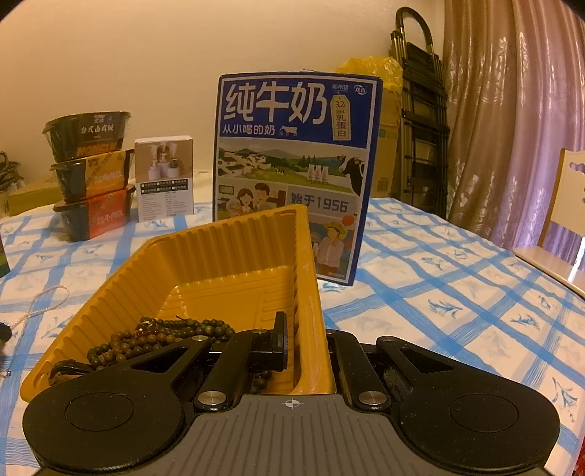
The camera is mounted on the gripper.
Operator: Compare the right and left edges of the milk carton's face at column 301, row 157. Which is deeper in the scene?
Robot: left
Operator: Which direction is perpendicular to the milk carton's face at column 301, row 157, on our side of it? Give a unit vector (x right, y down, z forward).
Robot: [-0.32, 0.30, -0.90]
